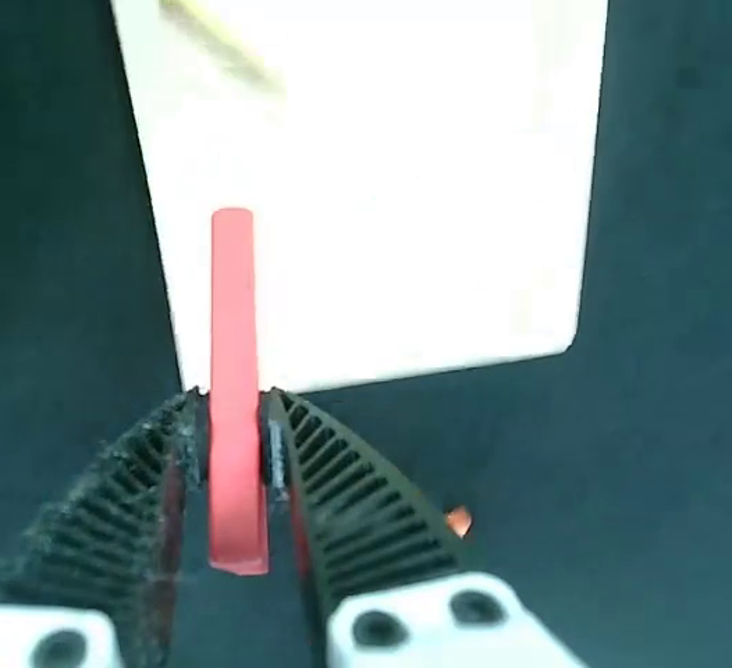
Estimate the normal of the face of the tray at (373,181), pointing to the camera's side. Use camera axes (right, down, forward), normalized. [0.25, 0.42, -0.87]
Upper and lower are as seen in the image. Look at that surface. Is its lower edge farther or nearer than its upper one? Farther.
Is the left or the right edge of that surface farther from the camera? The right edge.
